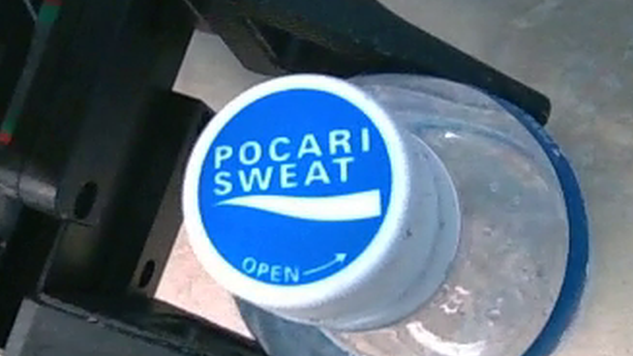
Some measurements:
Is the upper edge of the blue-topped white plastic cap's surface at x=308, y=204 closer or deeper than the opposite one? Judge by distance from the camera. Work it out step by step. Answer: Normal (right, down, forward): (-0.22, -0.18, -0.96)
Result: Deeper
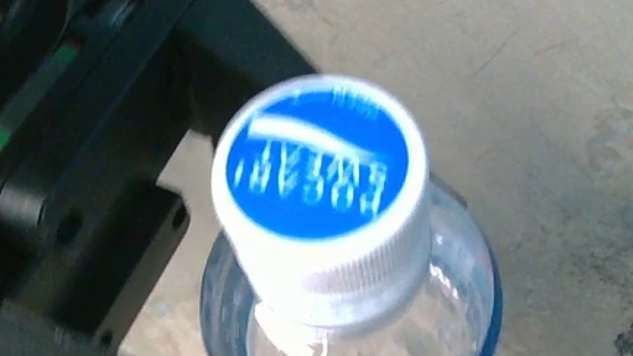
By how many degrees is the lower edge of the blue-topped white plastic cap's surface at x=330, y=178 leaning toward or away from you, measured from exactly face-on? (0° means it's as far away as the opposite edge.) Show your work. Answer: Normal (right, down, forward): (-0.04, -0.48, -0.87)
Result: 29 degrees toward
